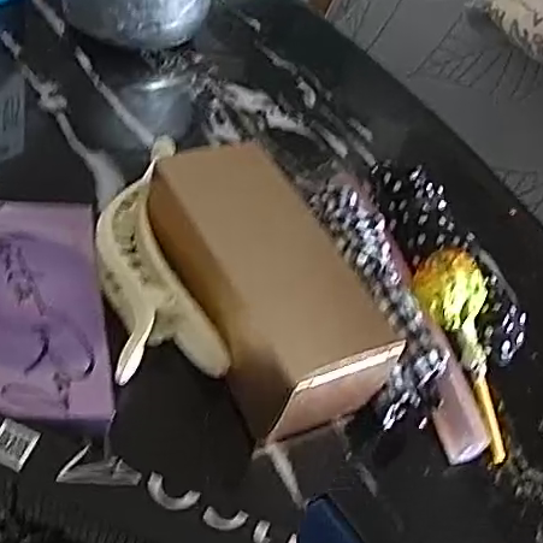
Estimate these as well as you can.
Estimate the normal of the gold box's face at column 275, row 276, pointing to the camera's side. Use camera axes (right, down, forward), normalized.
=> (0.26, -0.65, -0.71)
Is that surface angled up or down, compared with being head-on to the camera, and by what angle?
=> up by 42°
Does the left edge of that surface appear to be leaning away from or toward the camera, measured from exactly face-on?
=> toward
